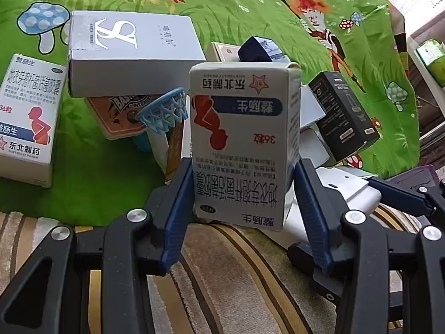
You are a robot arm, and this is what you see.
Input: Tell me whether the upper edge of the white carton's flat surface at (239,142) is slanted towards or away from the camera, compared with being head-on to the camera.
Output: Towards the camera.
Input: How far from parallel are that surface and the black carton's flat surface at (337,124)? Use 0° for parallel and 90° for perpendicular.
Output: 36°.
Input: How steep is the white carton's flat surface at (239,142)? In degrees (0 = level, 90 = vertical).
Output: 66°.
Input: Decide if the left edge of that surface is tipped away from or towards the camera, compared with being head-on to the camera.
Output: Away from the camera.
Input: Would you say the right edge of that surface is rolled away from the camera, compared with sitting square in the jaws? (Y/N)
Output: N
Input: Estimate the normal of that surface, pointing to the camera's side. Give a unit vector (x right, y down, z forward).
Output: (-0.31, 0.37, -0.88)
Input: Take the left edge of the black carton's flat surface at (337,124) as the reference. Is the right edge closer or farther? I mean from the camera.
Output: Closer.
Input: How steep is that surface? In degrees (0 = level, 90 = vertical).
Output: 90°.
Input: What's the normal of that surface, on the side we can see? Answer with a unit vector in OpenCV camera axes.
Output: (-0.80, 0.18, -0.57)
